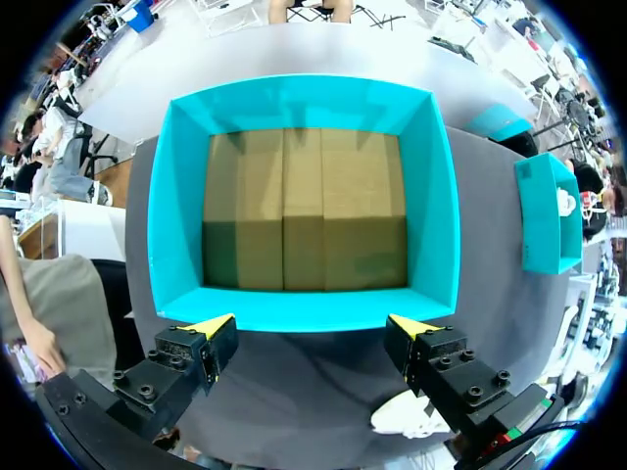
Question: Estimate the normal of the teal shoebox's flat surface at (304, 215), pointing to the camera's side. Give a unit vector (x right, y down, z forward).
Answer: [0.02, -0.02, -1.00]

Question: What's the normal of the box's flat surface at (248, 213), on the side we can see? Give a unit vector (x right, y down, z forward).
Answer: [0.01, -0.02, -1.00]

